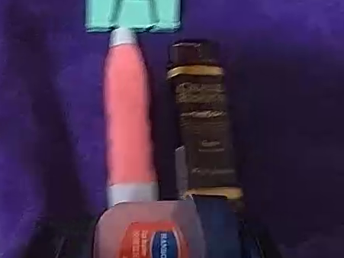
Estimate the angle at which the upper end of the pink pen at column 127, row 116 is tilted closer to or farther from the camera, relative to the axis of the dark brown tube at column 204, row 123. 0 deg
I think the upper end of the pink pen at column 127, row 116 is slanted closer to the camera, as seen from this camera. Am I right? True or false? false
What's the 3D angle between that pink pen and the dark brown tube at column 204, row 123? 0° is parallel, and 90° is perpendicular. 1 deg
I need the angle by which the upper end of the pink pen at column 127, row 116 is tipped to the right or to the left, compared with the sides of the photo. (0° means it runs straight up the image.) 4 deg left
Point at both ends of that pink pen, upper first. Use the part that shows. column 121, row 28 and column 134, row 203
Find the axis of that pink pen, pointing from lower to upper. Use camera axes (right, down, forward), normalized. x=-0.11, y=-0.87, z=0.48
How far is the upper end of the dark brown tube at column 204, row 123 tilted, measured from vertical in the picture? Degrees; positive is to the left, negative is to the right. 9
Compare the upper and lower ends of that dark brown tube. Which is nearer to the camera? lower
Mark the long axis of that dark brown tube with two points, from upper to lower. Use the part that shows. column 191, row 40 and column 217, row 206
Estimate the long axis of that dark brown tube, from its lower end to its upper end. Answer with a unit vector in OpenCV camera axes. x=-0.10, y=-0.88, z=0.47
